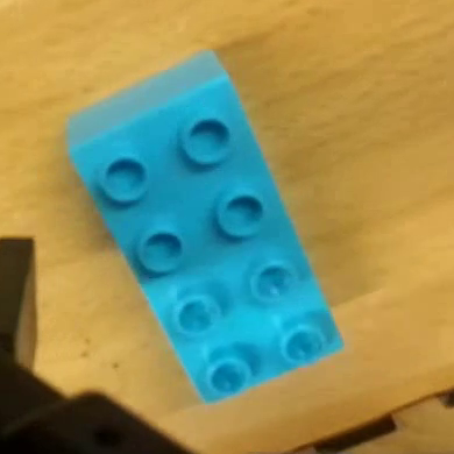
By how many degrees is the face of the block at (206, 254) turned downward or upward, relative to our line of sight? 25° downward
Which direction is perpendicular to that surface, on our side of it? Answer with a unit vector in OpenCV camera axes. x=0.14, y=0.39, z=-0.91
